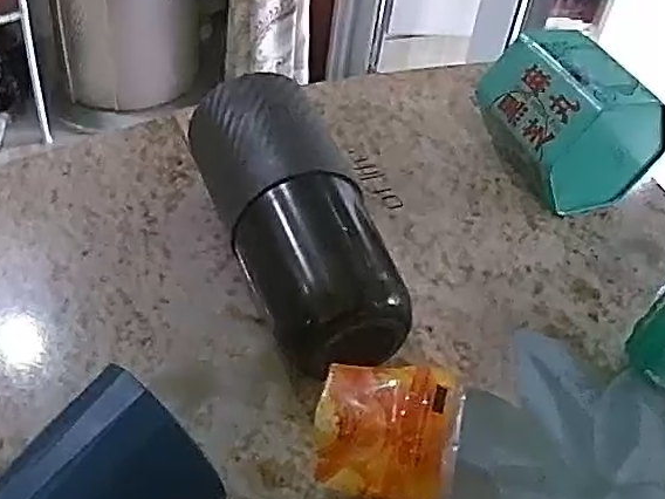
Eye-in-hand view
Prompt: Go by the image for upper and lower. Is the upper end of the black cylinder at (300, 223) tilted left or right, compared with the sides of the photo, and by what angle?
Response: left by 26 degrees

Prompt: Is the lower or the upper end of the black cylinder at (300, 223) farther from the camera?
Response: upper

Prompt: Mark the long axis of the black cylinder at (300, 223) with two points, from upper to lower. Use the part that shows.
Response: (229, 78) and (370, 370)

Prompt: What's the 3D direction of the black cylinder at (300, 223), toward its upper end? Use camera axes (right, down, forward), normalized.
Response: [-0.38, -0.78, 0.50]

